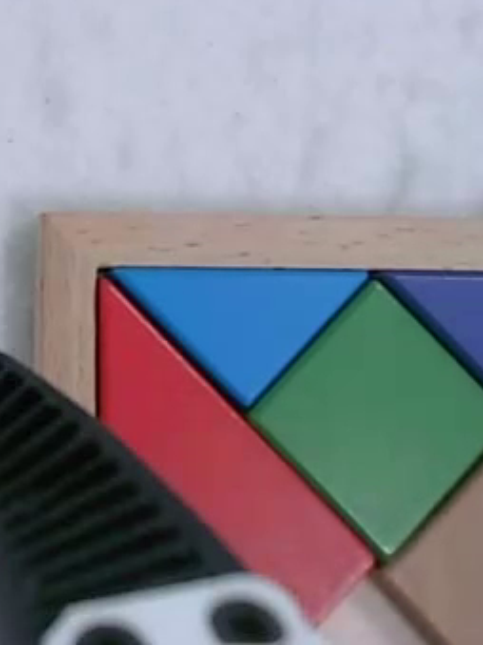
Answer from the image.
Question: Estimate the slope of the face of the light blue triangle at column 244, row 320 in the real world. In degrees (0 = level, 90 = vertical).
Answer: 1 degree

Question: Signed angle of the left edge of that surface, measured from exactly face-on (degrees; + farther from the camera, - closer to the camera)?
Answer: -22

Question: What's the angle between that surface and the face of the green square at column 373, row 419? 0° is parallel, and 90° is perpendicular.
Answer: 2 degrees

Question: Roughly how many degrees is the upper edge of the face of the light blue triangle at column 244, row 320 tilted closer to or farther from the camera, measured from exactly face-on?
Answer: 1 degree farther

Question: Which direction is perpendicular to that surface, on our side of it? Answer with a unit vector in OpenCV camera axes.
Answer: x=0.36, y=-0.01, z=-0.93

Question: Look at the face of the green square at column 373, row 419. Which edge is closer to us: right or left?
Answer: left

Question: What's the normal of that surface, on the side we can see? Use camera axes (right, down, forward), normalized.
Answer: x=0.36, y=0.01, z=-0.93

